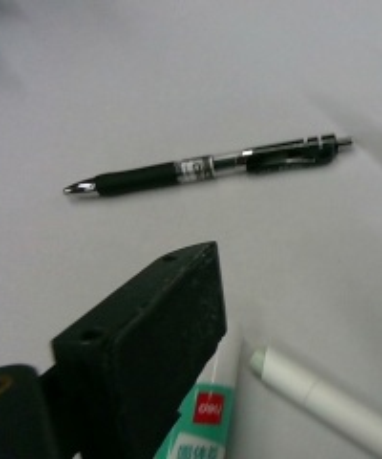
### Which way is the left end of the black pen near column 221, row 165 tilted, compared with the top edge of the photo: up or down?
down

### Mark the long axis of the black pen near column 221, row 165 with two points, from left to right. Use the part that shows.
column 63, row 190 and column 351, row 145

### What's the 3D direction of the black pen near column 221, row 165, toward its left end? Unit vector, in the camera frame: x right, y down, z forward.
x=-0.96, y=0.19, z=0.21

